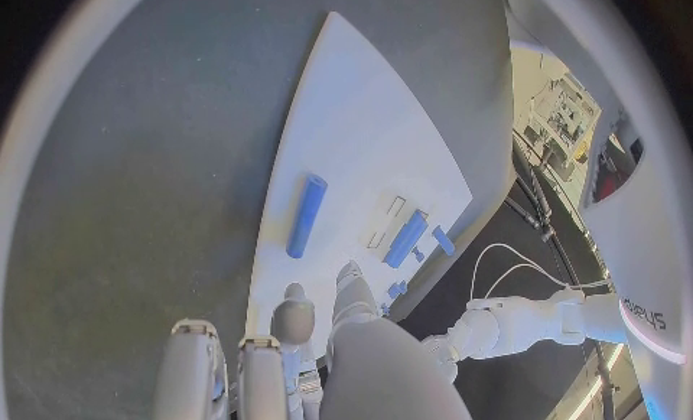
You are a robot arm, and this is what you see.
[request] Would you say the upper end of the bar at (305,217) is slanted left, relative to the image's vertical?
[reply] No
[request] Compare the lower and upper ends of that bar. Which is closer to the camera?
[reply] The upper end
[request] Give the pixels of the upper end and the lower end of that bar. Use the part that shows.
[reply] (319,176) and (292,257)
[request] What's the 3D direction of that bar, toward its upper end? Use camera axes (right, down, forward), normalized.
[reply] x=0.46, y=-0.83, z=-0.33
